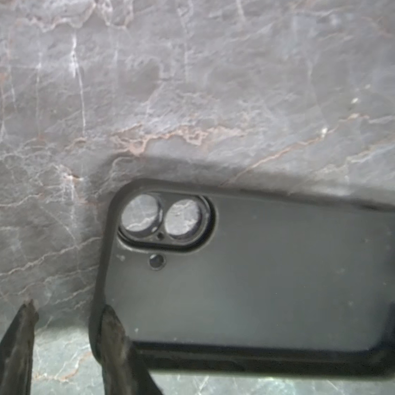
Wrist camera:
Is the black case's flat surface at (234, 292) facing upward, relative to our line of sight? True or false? false
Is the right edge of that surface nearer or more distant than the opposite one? more distant
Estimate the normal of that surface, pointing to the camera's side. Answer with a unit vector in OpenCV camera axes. (0.52, 0.24, -0.82)
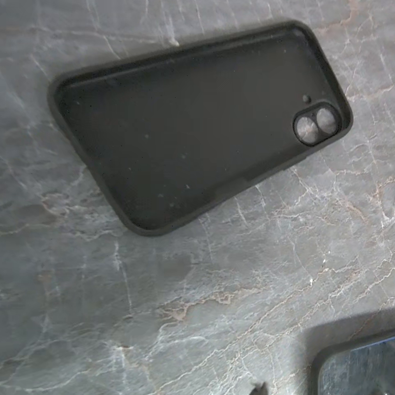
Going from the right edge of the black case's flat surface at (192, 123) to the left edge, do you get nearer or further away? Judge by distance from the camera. nearer
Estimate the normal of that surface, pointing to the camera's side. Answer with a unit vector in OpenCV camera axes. (0.12, -0.20, -0.97)
